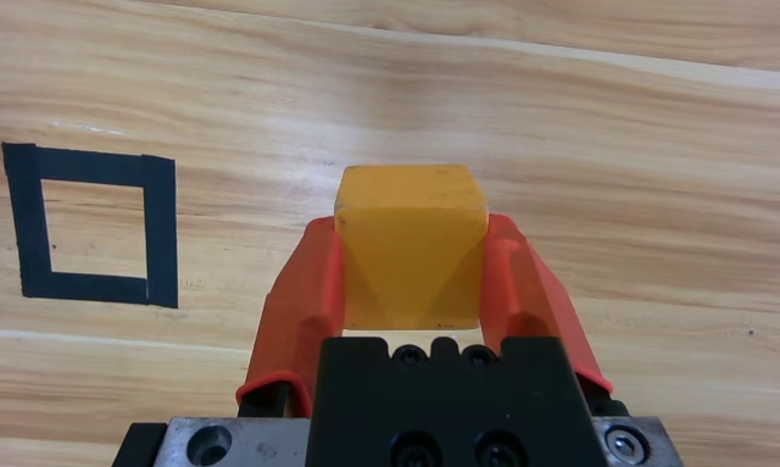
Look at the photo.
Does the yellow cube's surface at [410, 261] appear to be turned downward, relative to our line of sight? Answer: yes
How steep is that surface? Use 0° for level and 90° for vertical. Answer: 6 degrees
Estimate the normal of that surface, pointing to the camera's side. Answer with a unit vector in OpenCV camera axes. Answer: (-0.01, 0.45, -0.89)
